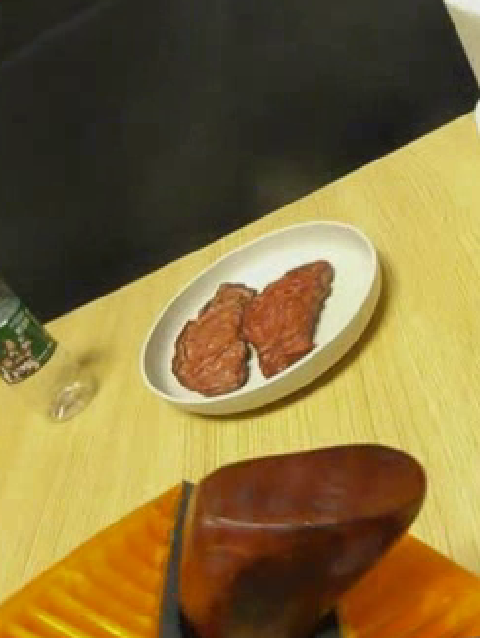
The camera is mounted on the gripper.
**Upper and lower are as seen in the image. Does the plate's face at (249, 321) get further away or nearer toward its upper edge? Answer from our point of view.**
further away

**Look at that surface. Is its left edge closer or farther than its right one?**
farther

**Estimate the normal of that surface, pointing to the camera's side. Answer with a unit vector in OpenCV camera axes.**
x=-0.52, y=-0.68, z=-0.52

